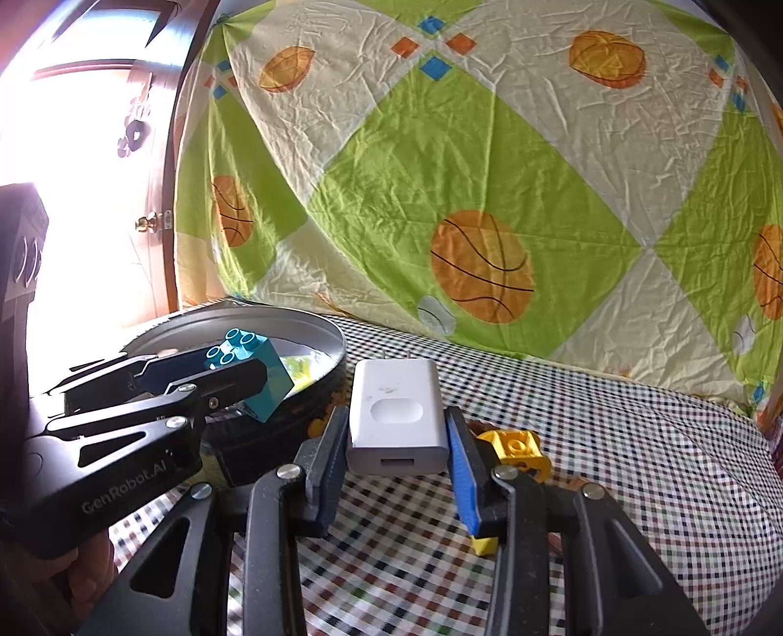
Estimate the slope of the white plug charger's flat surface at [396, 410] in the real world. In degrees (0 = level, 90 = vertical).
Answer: 18 degrees
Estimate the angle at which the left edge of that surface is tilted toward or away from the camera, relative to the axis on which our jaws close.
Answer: 2 degrees away
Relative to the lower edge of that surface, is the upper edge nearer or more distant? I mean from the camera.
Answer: More distant
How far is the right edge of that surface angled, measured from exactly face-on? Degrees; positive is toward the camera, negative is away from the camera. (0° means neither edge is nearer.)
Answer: 2
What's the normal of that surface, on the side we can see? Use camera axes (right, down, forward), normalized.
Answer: x=-0.03, y=-0.80, z=-0.60
